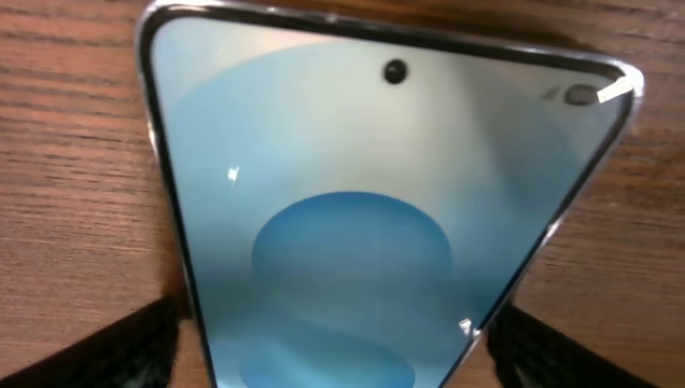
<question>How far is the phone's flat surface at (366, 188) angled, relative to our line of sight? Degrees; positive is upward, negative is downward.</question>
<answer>-33</answer>
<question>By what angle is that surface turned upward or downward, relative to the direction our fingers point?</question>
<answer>downward by 7 deg</answer>
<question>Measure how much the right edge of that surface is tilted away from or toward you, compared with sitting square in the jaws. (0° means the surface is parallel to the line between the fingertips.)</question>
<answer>0 deg</answer>
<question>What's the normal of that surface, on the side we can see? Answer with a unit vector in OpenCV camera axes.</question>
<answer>[0.00, 0.55, -0.83]</answer>
